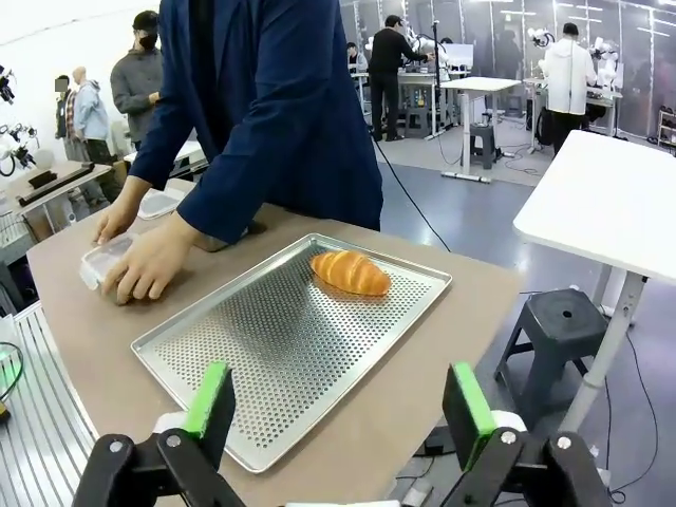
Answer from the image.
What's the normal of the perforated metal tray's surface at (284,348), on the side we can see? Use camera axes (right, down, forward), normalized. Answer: x=-0.10, y=-0.86, z=-0.50
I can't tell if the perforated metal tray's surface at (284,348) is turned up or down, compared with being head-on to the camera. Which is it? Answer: Up
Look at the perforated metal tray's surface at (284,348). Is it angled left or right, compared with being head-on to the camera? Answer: Left
